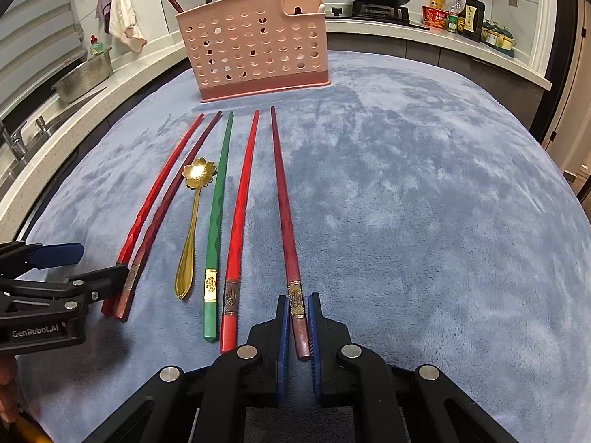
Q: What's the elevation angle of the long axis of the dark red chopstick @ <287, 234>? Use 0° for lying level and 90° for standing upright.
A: 1°
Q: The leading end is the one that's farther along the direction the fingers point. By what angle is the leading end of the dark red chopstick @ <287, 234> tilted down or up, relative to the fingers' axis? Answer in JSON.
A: {"direction": "up", "degrees": 40}
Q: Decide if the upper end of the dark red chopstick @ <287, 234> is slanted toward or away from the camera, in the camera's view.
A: away
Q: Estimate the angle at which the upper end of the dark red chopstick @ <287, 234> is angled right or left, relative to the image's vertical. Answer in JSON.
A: {"direction": "left", "degrees": 7}
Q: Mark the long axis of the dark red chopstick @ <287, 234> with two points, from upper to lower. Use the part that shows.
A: <272, 107> and <305, 360>
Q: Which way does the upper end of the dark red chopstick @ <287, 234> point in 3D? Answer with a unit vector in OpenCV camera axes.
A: (-0.12, -0.76, 0.64)
